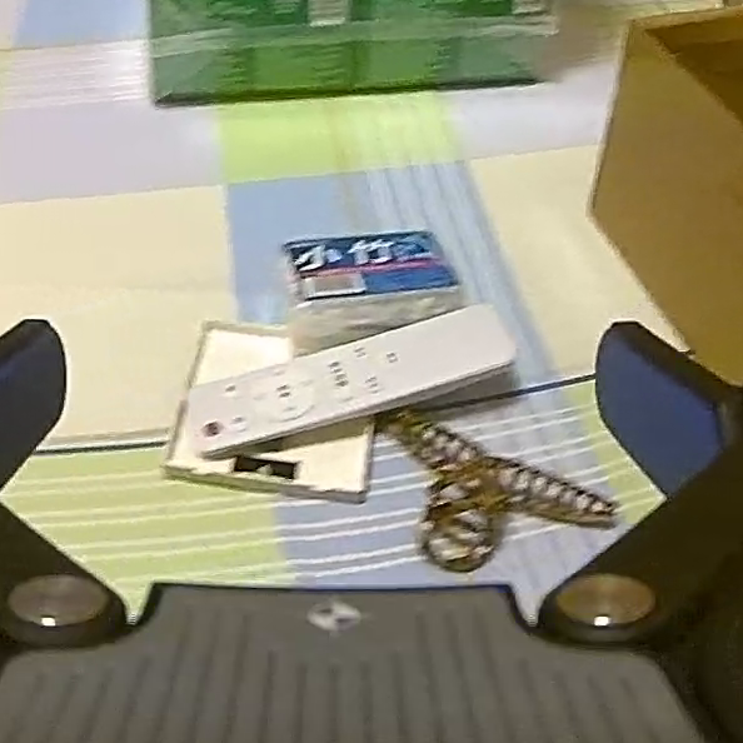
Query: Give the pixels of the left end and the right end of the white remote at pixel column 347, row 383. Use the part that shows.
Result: column 184, row 429 and column 509, row 331
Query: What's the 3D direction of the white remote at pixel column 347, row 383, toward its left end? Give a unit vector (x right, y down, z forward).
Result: [-0.95, 0.29, -0.09]
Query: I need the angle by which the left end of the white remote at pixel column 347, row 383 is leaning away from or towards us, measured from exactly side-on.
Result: 4° towards us
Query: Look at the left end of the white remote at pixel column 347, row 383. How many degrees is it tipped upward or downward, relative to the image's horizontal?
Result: 17° downward
